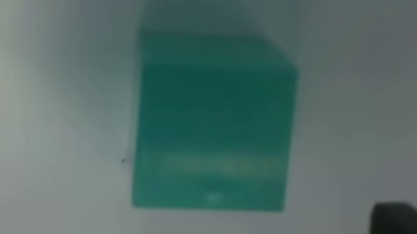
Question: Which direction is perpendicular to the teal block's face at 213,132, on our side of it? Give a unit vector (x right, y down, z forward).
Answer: (0.15, 0.26, -0.95)

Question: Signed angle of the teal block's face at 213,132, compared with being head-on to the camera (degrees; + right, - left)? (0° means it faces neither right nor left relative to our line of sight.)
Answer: 10

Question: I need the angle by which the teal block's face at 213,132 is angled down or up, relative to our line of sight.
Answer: 16 deg down

